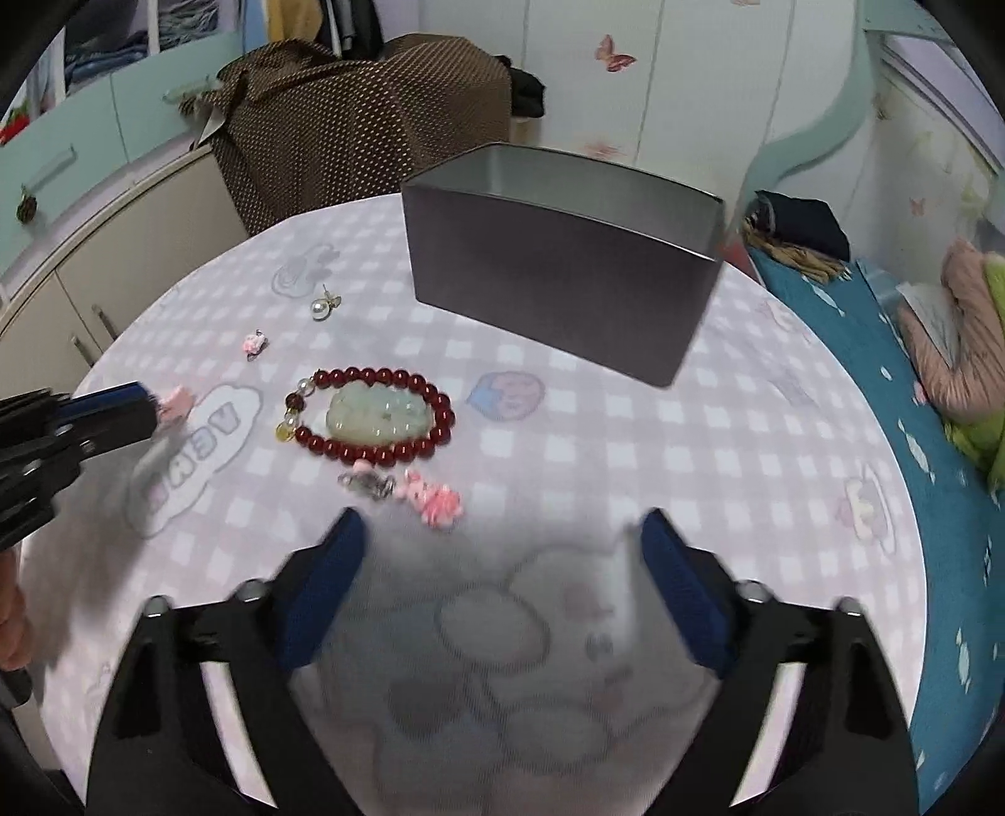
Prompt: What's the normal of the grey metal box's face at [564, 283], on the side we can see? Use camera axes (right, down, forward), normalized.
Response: [-0.46, 0.70, -0.55]

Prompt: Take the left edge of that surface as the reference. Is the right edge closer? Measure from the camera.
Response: yes

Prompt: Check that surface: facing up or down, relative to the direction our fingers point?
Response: down

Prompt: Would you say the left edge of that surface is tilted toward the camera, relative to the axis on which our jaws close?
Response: no

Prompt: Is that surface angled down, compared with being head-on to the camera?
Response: yes

